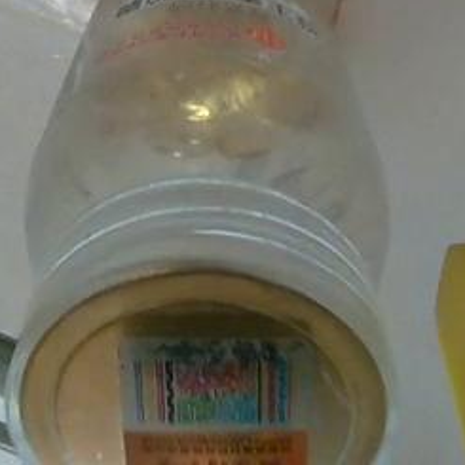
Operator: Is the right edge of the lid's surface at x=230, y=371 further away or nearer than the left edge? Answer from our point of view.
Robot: further away
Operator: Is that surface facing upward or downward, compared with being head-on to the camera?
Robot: down
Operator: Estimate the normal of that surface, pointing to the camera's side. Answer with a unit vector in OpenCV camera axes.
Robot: x=0.20, y=0.54, z=-0.82
